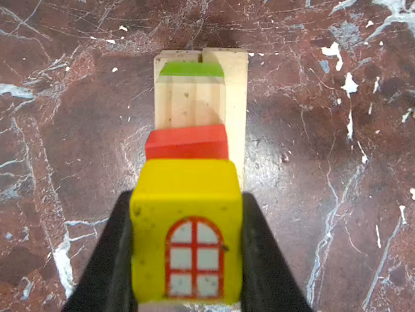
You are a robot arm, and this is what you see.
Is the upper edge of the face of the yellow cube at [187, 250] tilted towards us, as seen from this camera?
yes
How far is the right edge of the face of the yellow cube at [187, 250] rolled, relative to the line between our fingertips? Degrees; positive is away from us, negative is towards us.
-1
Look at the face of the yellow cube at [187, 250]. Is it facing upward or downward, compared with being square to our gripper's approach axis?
up
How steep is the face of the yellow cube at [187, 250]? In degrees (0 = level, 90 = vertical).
2 degrees
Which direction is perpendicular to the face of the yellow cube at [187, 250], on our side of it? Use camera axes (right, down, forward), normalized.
[0.03, 0.40, -0.92]
